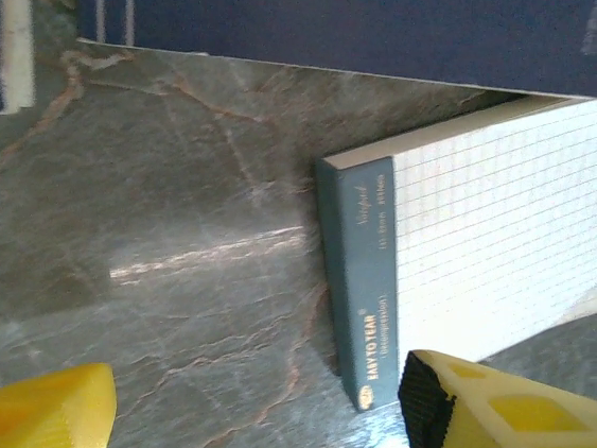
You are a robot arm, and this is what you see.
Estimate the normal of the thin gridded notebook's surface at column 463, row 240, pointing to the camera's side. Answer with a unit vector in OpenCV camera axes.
[0.35, 0.40, -0.85]
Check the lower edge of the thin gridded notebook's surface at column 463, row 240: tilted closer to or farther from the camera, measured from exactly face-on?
farther
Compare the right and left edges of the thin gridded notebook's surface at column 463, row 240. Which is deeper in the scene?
right
